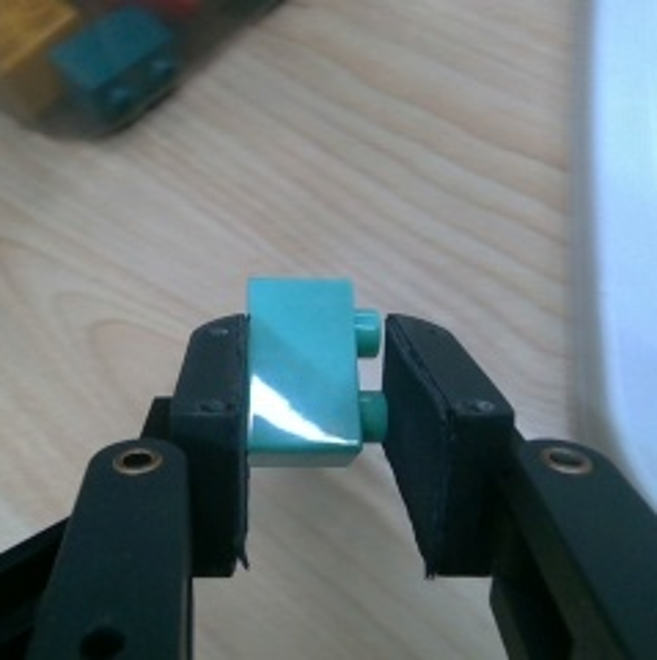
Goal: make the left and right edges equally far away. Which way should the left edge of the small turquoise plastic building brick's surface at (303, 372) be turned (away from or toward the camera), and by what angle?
turn it 2 degrees away from the camera
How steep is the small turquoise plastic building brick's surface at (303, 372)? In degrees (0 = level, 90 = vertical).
7 degrees
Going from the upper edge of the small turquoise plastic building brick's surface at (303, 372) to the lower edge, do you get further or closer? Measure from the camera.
closer
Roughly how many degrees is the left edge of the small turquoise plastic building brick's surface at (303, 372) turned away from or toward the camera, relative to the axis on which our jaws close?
2 degrees away from the camera
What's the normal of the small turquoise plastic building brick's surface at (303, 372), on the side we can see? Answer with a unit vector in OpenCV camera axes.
[0.06, -0.48, -0.88]
